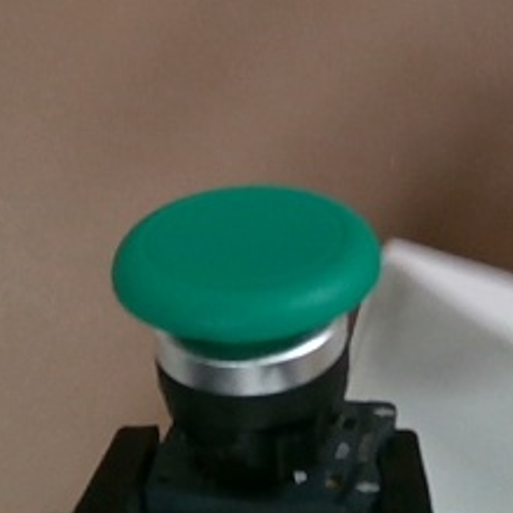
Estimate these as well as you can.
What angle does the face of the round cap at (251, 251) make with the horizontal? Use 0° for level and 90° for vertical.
76°.
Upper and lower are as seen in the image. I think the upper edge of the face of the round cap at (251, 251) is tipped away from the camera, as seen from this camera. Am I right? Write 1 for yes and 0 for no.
1
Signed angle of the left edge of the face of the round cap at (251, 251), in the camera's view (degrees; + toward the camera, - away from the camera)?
-4
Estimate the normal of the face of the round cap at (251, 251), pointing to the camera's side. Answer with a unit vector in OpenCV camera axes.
x=-0.04, y=-0.82, z=-0.57
